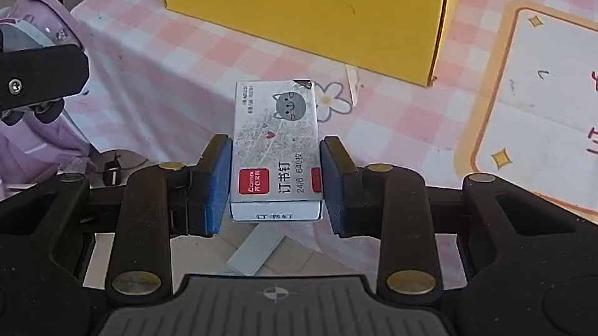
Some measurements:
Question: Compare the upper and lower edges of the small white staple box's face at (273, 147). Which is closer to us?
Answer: the lower edge

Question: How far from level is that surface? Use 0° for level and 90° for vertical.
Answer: 3°

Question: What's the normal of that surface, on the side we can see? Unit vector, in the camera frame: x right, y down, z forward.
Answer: (0.02, -0.54, -0.84)

